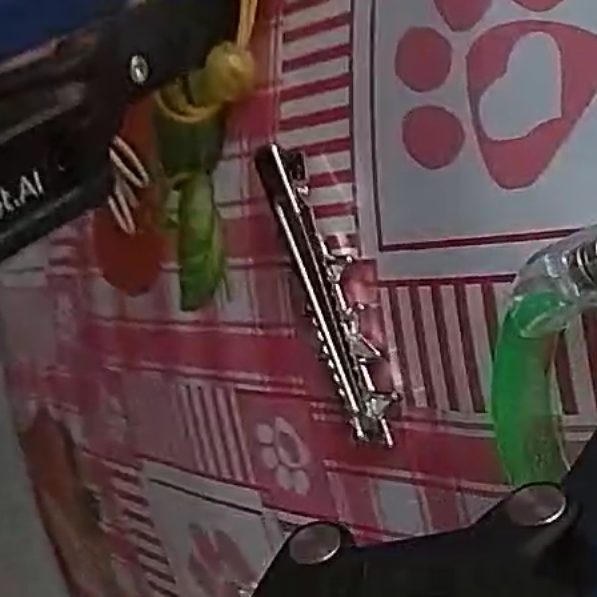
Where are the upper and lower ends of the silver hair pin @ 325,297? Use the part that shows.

275,142 and 390,446

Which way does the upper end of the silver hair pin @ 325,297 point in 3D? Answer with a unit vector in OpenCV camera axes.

[-0.36, -0.92, 0.14]

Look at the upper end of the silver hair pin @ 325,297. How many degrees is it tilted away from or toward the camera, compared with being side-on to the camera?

8° away

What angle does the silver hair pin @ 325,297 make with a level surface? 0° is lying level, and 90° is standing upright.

5°

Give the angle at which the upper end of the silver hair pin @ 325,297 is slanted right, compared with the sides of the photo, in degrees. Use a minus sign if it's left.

-21

